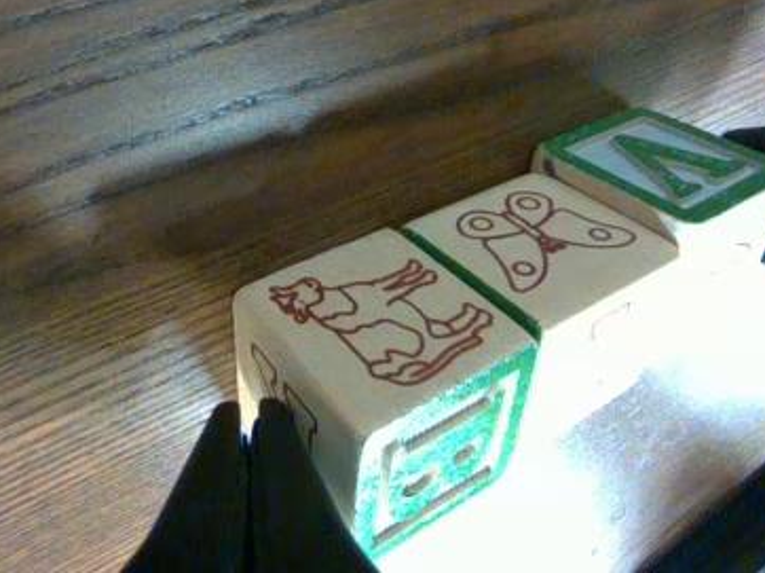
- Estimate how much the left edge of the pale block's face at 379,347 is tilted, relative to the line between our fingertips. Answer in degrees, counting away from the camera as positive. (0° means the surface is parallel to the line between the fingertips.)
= 4
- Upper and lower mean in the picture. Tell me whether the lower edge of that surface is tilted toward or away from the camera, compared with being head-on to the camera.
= Toward
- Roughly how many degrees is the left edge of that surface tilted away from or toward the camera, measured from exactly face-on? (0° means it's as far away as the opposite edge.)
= Toward by 5 deg
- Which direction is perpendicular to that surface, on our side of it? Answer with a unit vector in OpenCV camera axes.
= [0.06, -0.76, -0.65]
